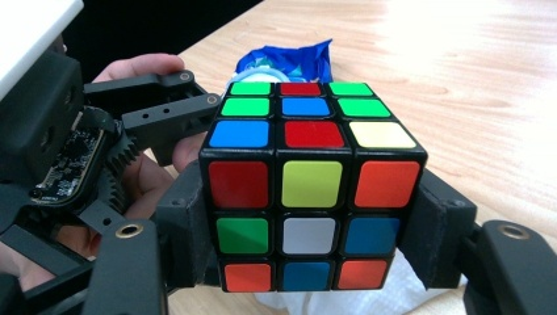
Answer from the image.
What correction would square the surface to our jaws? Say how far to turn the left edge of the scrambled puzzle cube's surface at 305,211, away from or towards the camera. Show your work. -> Normal (right, down, forward): (0.04, 0.48, -0.87)
Line between the fingertips: (1.00, 0.01, 0.01)
Result: Turn it 2° away from the camera
